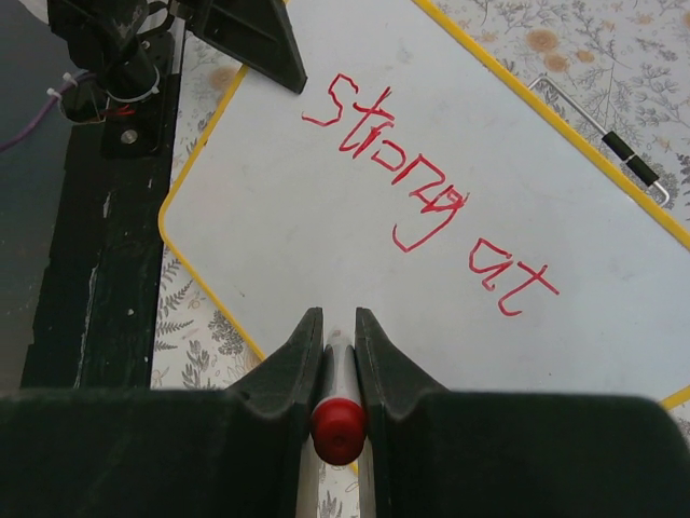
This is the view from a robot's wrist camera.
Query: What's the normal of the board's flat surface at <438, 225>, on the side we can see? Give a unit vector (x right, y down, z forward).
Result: (-0.41, 0.15, -0.90)
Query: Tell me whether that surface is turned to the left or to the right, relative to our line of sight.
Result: to the left
